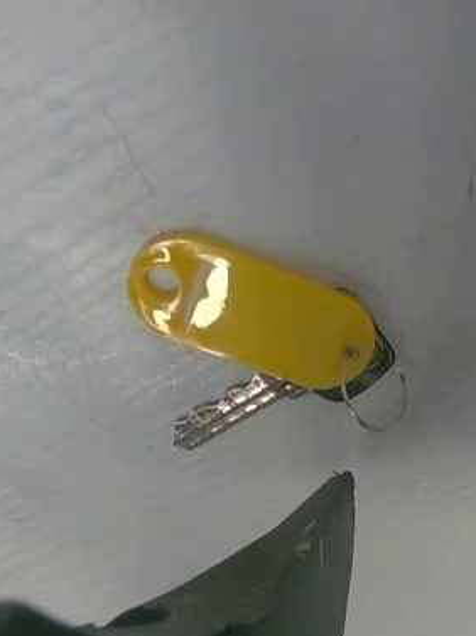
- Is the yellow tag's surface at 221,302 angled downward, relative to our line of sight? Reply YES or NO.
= YES
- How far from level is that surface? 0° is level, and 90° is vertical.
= 10°
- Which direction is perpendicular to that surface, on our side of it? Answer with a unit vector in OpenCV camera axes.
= [-0.09, 0.28, -0.96]
